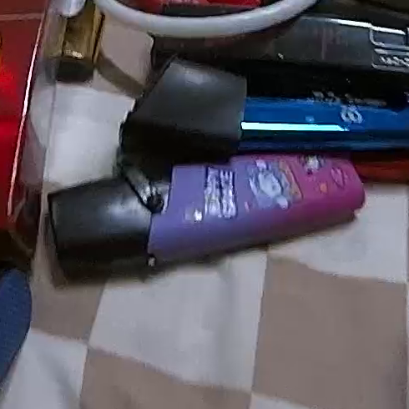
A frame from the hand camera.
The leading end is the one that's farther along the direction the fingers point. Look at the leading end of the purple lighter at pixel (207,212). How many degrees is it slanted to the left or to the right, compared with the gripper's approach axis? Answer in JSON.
{"direction": "right", "degrees": 68}

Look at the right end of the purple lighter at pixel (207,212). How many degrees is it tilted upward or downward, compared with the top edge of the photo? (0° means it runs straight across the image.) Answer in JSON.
{"direction": "up", "degrees": 11}

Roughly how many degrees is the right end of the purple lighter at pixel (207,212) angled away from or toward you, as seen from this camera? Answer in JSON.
{"direction": "away", "degrees": 17}

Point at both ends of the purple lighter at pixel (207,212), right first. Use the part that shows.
(360,178) and (52,241)

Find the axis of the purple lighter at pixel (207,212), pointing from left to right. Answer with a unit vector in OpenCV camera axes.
x=0.95, y=-0.19, z=0.27

